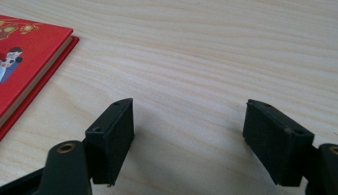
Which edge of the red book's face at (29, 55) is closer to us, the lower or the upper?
Lower
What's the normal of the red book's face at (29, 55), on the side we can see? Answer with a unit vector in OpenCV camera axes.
x=-0.01, y=-0.50, z=-0.87
